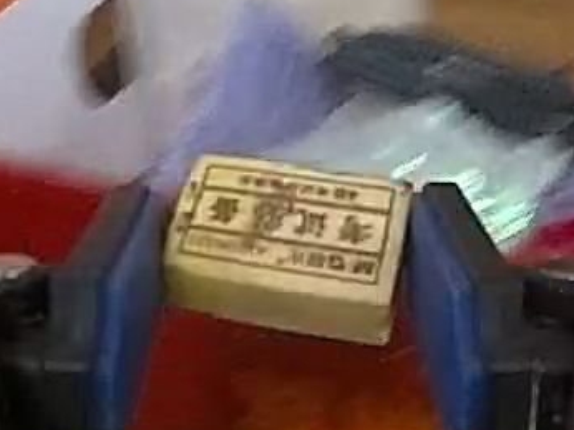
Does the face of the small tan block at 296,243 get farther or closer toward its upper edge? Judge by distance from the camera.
farther

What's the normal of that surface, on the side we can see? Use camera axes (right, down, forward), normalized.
[-0.03, -0.54, -0.84]

